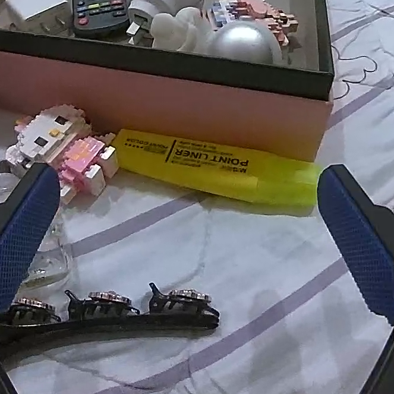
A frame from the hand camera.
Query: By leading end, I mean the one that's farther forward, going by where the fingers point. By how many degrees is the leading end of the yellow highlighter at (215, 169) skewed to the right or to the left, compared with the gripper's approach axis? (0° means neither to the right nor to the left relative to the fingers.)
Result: left by 70 degrees
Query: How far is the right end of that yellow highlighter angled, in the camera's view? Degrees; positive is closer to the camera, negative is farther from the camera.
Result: 11
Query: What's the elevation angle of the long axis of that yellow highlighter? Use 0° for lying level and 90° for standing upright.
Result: 3 degrees
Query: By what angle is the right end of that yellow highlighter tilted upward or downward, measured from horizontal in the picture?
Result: down by 12 degrees
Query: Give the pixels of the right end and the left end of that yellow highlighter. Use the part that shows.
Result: (318, 189) and (112, 144)
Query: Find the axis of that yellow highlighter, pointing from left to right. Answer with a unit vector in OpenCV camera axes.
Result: [0.95, 0.24, -0.21]
